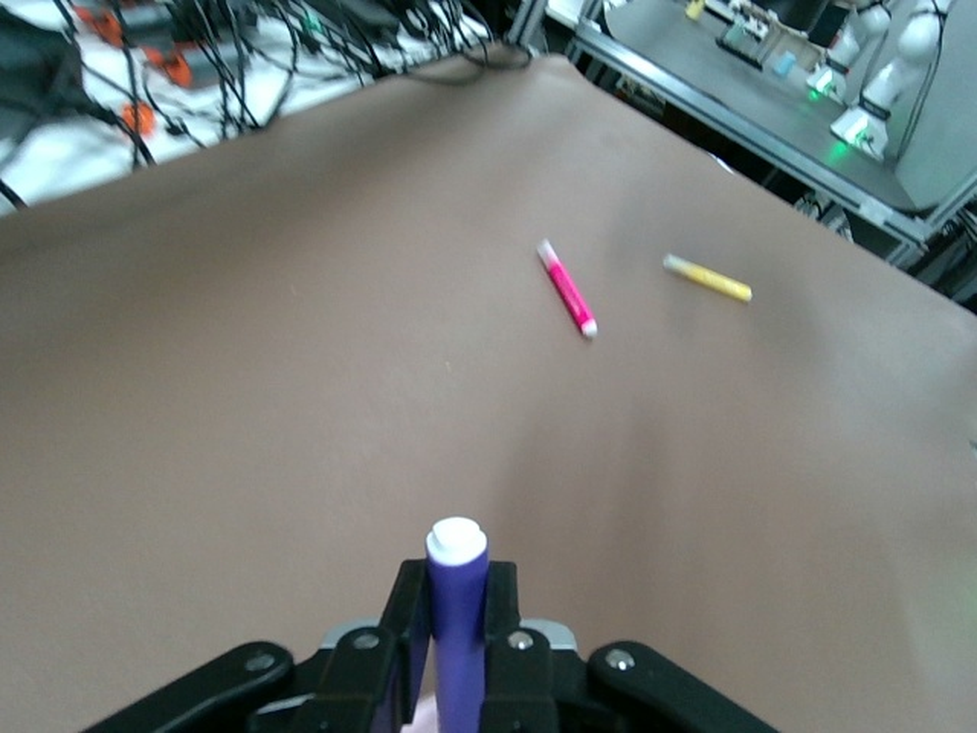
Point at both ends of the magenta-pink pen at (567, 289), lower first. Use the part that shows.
(594, 336) and (540, 242)

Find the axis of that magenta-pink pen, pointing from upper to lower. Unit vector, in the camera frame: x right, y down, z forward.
(0.33, 0.76, -0.56)

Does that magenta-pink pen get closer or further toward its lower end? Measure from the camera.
Closer.

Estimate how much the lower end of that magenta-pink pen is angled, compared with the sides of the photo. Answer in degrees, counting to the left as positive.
-30

